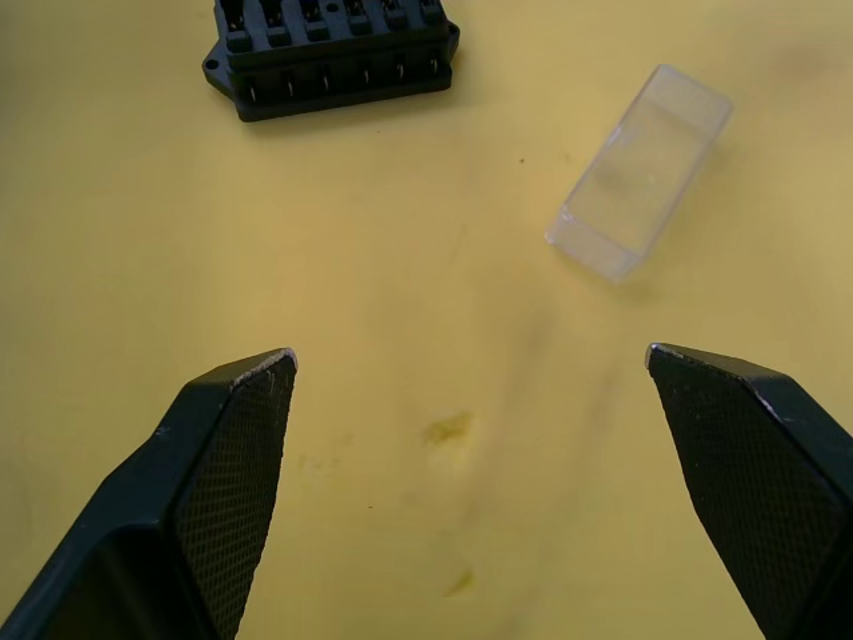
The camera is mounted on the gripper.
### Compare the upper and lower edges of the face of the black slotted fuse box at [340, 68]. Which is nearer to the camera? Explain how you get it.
Normal (right, down, forward): [0.29, 0.74, -0.61]
Result: upper

